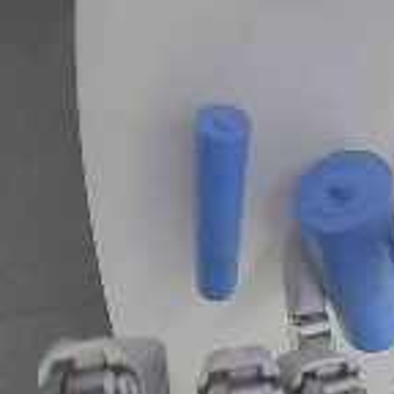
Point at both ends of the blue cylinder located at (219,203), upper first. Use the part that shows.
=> (227,107) and (216,299)
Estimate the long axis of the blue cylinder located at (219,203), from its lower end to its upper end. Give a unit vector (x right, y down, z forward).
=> x=0.01, y=-0.80, z=-0.60
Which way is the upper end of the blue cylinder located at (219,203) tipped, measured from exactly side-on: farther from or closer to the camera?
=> Closer
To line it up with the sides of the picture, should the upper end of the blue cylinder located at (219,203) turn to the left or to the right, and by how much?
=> Turn it 3 degrees left
